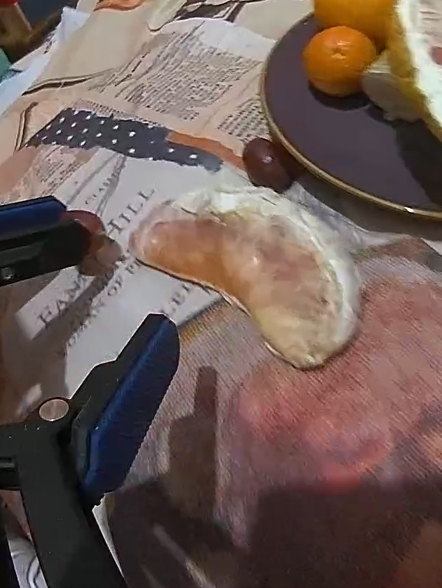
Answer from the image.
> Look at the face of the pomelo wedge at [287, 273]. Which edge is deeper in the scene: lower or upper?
upper
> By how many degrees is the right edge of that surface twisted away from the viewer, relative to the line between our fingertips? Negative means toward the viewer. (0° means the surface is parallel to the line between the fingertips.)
-17
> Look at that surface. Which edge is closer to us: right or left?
right
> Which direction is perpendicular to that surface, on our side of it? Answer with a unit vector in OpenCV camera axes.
[-0.50, -0.18, -0.84]
